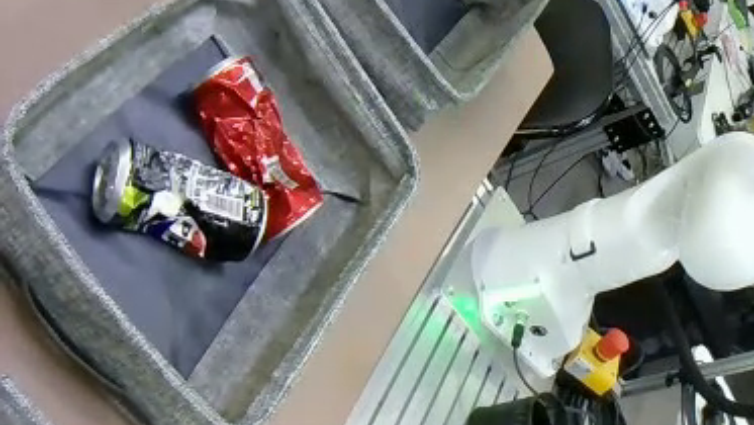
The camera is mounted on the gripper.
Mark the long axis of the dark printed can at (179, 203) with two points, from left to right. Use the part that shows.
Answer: (95, 169) and (263, 236)
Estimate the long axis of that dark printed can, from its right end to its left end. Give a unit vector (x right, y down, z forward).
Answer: x=-0.80, y=-0.36, z=-0.48
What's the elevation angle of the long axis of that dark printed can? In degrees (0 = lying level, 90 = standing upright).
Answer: 8°
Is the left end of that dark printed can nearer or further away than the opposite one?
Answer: nearer
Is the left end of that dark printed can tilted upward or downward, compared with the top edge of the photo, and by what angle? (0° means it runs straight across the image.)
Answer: 22° up
